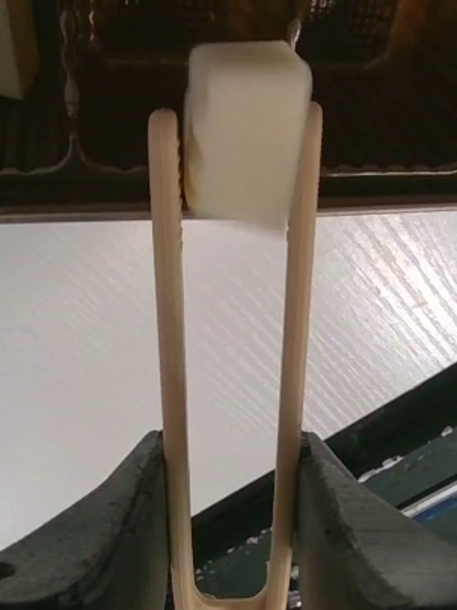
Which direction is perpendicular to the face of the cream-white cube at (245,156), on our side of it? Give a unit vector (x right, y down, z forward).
x=0.00, y=0.61, z=-0.79

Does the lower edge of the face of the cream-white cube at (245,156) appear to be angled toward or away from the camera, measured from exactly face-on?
away

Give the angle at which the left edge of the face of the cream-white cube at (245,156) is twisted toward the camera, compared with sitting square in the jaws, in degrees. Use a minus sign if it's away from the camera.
0

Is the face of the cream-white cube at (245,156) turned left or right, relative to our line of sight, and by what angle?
1° right

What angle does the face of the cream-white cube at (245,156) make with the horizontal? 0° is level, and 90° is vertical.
11°

